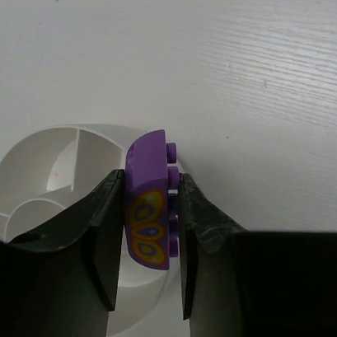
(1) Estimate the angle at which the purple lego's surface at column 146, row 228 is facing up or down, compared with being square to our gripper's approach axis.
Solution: up by 24 degrees
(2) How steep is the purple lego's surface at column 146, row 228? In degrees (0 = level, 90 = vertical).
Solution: 28 degrees
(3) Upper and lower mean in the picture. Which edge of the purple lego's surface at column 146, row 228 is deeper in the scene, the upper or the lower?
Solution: the lower edge
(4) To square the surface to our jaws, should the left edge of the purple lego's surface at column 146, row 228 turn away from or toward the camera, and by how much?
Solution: 0 degrees
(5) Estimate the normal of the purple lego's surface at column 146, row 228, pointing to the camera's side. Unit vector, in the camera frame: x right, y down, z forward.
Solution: [0.00, 0.51, -0.86]
